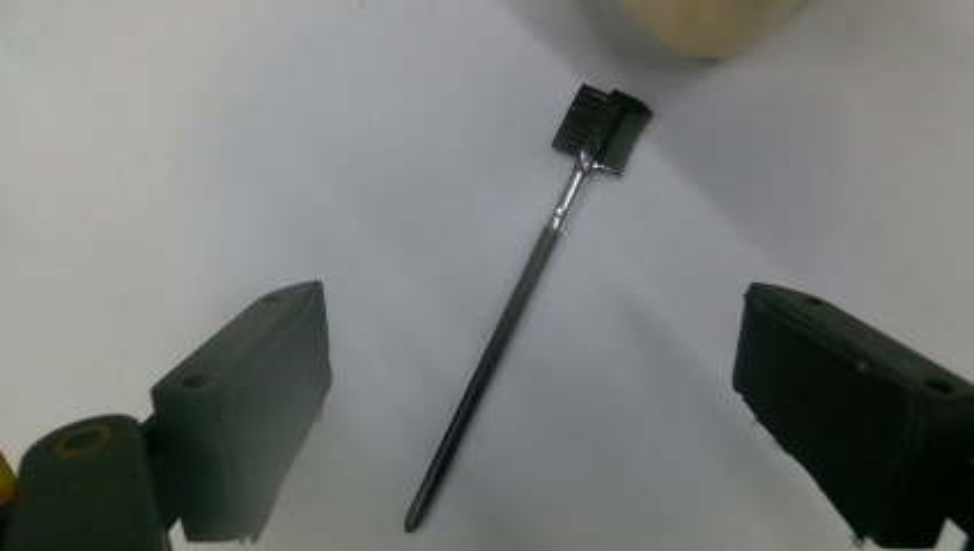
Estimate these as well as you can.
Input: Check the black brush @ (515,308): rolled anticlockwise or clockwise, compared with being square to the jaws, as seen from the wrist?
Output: Clockwise
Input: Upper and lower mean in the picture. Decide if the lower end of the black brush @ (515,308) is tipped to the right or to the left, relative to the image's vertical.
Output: To the left
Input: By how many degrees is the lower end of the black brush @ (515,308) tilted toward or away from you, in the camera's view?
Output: Away from me by 7 degrees
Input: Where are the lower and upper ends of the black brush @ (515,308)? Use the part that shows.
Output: (407,531) and (618,91)
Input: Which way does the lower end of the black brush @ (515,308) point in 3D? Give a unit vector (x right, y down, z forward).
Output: x=-0.43, y=0.90, z=0.06
